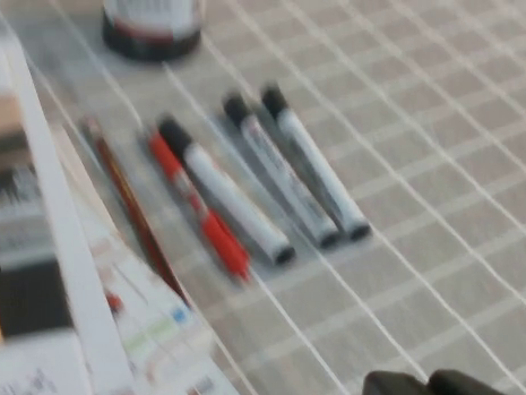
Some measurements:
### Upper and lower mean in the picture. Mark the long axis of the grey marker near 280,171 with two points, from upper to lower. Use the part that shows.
228,96 and 331,245

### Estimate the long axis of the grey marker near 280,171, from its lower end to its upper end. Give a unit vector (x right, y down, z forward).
[-0.47, -0.71, 0.53]

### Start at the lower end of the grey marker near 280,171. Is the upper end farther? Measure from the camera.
Yes

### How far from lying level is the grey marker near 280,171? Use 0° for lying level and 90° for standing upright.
1 degree

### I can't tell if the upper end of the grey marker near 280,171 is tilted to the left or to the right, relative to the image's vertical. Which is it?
Left

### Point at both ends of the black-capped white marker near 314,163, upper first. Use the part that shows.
267,86 and 361,238

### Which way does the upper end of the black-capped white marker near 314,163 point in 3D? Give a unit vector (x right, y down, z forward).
[-0.41, -0.73, 0.55]

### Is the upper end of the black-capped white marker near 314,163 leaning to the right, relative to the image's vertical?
No

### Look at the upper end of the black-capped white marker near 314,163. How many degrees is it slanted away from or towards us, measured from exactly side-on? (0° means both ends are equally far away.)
34 degrees away

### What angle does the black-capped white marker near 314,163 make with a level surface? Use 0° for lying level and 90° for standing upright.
2 degrees

